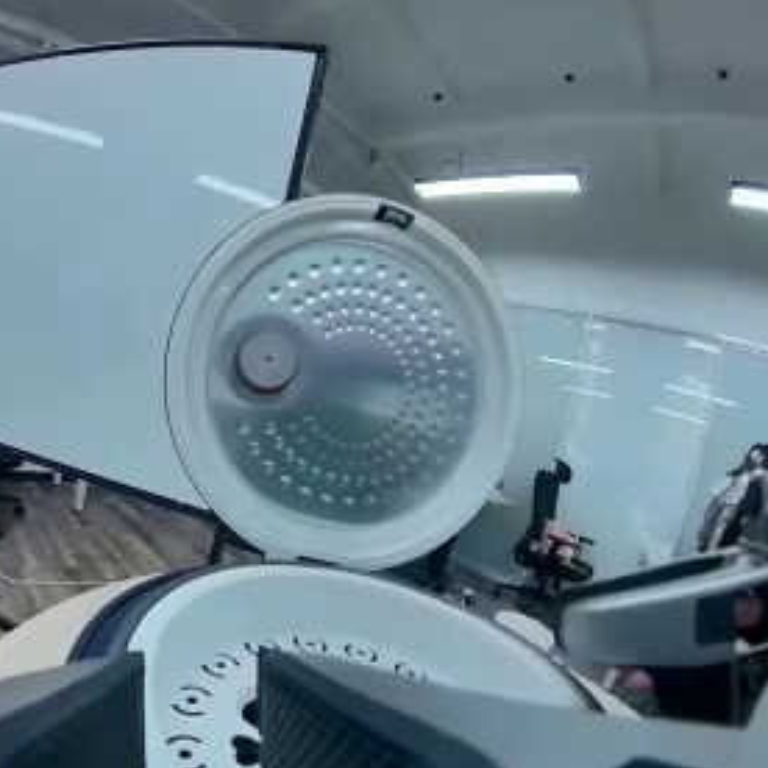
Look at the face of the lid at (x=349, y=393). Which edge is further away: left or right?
Right.
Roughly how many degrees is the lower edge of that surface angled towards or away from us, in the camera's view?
Towards by 1 deg.
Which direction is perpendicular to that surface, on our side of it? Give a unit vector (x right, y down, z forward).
x=0.42, y=-0.03, z=-0.91
